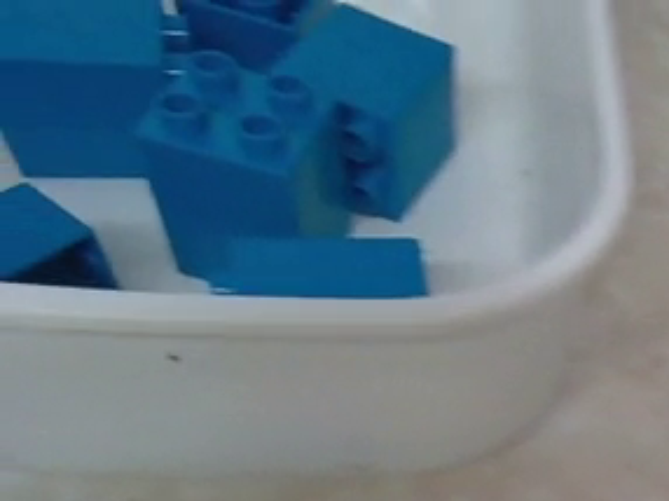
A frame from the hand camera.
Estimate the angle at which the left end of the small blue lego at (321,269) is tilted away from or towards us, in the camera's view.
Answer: away by 4°
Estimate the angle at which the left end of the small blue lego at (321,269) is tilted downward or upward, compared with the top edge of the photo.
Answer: up by 2°
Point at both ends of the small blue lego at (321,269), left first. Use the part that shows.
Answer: (209,265) and (425,272)
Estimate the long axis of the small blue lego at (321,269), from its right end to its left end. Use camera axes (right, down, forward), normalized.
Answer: (-1.00, 0.02, 0.06)
